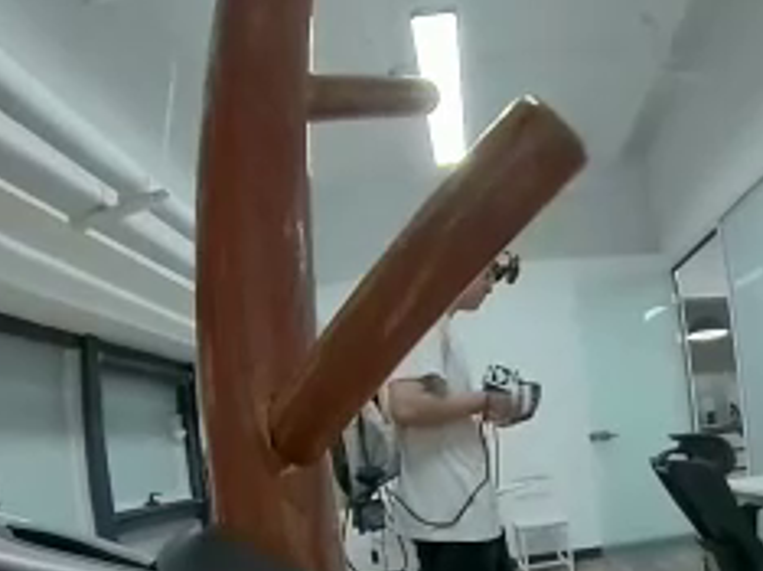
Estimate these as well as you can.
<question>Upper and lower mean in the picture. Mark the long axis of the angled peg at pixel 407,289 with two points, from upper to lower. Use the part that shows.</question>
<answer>562,118 and 273,466</answer>
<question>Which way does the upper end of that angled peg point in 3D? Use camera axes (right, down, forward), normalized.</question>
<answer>[0.59, -0.74, -0.33]</answer>
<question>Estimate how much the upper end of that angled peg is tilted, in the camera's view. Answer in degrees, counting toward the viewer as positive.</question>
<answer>21</answer>
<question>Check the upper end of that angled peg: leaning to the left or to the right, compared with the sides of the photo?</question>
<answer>To the right</answer>
